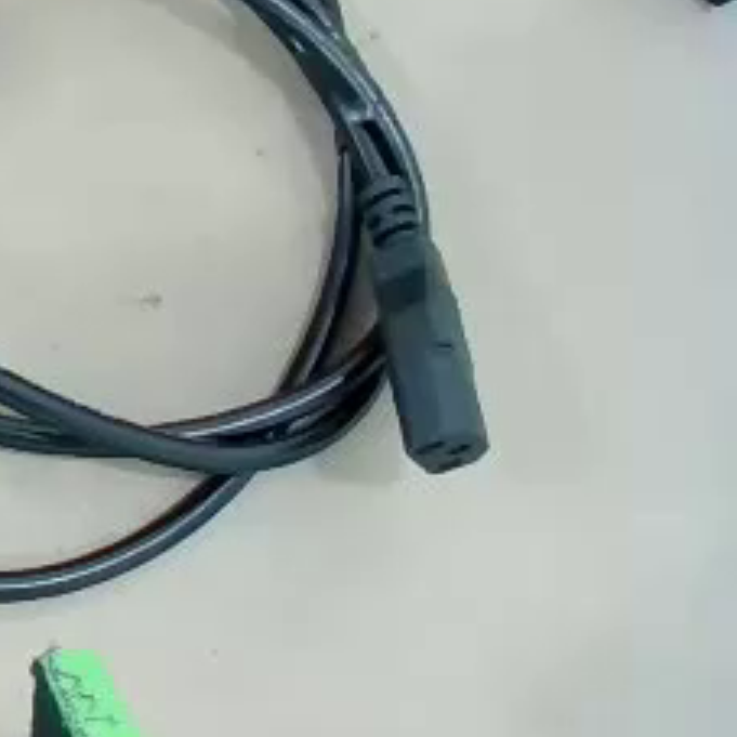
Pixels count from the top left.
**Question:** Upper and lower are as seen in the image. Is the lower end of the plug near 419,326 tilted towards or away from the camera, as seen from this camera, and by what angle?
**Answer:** towards the camera by 26°

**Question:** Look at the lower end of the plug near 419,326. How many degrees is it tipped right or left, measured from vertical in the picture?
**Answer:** right by 13°

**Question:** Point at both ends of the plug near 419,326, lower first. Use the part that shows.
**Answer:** 448,470 and 382,182

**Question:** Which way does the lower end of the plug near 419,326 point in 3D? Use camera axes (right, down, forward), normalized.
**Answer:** [0.19, 0.89, -0.40]

